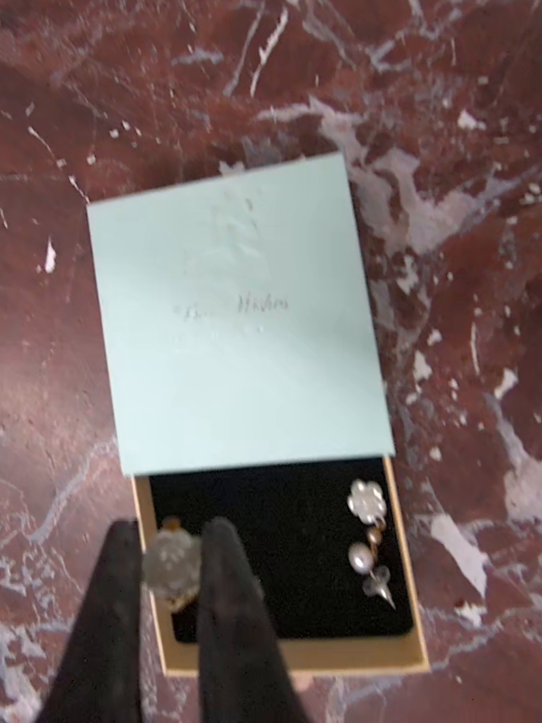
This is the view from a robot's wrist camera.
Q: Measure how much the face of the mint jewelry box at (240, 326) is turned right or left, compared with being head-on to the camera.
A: left by 7°
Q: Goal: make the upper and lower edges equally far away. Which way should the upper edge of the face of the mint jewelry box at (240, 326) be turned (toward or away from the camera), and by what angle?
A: turn it away from the camera by 7°
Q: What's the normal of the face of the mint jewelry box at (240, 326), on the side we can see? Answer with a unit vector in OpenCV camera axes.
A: [-0.08, 0.17, -0.98]
